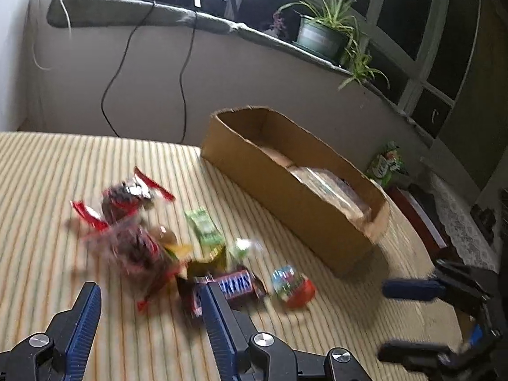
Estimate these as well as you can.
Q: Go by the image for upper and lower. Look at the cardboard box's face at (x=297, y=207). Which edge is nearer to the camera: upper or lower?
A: Upper.
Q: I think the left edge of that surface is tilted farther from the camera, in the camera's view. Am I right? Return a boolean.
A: True
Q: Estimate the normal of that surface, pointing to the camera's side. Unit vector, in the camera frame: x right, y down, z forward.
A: x=-0.56, y=0.35, z=-0.75
